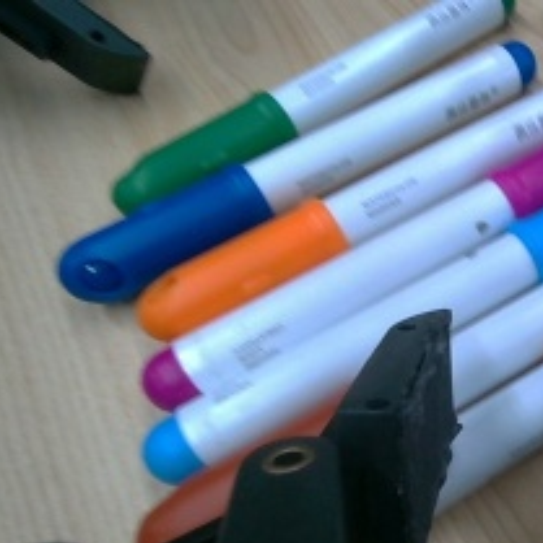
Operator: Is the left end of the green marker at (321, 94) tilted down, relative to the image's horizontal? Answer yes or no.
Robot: Yes.
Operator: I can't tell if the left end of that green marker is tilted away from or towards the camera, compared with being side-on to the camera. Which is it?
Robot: Towards.
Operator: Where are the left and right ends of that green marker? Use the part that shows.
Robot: (110, 197) and (513, 1)
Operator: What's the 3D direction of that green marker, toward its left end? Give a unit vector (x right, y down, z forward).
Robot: [-0.83, 0.56, -0.09]
